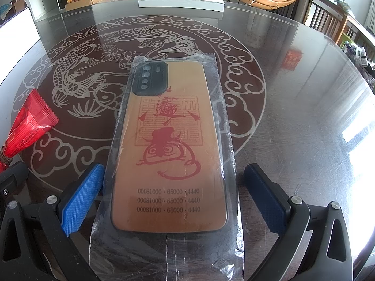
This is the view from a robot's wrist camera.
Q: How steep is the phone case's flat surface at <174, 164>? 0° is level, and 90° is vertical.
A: 1°
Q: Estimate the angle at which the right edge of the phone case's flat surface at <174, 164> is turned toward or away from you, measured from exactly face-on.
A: 0°
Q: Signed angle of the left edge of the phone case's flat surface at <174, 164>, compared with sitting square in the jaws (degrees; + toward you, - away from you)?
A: -1
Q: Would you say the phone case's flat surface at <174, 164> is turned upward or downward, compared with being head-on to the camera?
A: Up
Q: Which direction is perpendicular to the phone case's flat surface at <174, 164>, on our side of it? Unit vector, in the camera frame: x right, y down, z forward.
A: [0.06, -0.45, -0.89]
